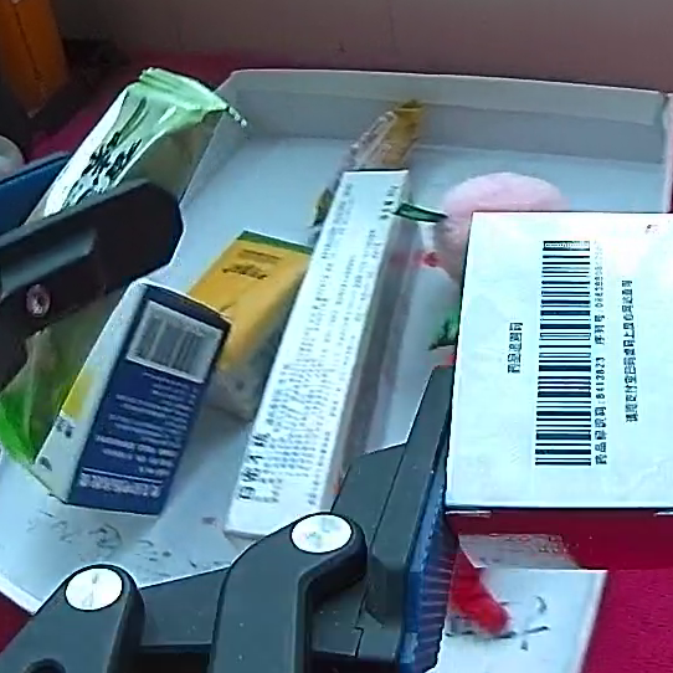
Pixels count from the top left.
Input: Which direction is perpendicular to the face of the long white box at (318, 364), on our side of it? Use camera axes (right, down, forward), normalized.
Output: (-0.24, -0.67, -0.71)
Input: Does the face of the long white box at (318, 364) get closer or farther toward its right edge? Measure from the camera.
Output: Closer.
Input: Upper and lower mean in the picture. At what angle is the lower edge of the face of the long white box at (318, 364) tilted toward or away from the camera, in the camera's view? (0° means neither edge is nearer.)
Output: 42 degrees toward.
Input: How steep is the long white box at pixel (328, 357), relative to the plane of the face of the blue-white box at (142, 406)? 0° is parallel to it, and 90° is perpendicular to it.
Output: 25 degrees.
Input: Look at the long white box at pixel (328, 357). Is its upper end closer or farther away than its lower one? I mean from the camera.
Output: Farther away.
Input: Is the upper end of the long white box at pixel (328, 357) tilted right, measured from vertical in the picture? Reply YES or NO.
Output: YES
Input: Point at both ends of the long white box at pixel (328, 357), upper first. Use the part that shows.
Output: (393, 166) and (271, 549)
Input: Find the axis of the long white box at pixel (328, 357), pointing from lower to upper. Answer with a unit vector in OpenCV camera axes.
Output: (0.24, -0.72, 0.65)
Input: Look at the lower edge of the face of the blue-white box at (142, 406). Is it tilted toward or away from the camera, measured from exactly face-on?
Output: Away.
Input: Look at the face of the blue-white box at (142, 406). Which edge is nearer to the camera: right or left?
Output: Left.
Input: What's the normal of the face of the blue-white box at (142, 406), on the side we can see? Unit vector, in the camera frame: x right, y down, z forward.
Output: (0.76, 0.33, -0.56)
